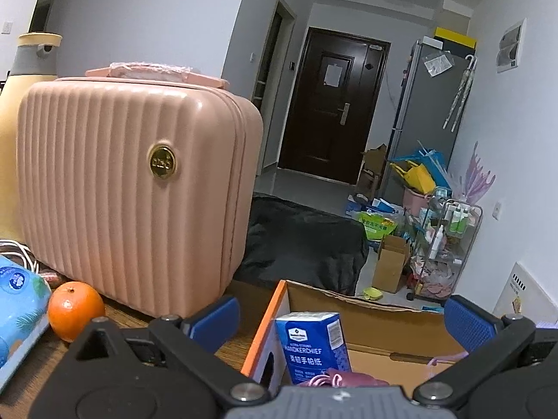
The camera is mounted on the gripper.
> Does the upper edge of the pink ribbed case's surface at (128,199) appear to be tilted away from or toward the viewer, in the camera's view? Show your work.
Normal (right, down, forward): x=-0.22, y=0.28, z=-0.93
Result: Toward the viewer
